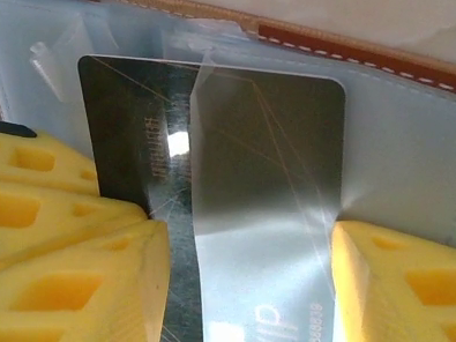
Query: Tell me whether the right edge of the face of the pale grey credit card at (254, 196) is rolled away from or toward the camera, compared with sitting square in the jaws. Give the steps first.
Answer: Normal (right, down, forward): [-0.37, 0.57, -0.74]
Line between the fingertips: [1.00, 0.00, -0.05]
Result: toward
